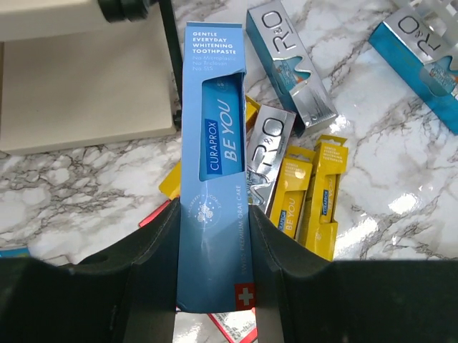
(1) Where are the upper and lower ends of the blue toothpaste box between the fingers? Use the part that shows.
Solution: [215, 23] and [214, 312]
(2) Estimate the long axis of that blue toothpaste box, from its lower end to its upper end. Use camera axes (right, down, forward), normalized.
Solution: x=-0.01, y=-0.94, z=0.35
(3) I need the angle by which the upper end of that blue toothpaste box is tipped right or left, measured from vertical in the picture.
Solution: 0°
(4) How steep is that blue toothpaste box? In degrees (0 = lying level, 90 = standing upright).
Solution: 10°
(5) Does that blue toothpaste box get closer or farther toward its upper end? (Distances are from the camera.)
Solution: farther
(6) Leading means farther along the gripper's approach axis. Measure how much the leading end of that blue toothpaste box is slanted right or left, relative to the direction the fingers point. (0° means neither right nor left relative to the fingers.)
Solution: 1° left
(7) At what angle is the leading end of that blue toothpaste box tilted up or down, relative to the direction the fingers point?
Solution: 20° up
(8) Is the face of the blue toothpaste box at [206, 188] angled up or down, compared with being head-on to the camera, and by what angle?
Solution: 16° up
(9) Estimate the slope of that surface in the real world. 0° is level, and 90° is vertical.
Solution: 11°
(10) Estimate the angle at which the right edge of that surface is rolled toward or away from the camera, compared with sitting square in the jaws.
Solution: 6° away from the camera
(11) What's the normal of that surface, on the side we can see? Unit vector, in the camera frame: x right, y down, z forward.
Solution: x=0.09, y=-0.33, z=-0.94
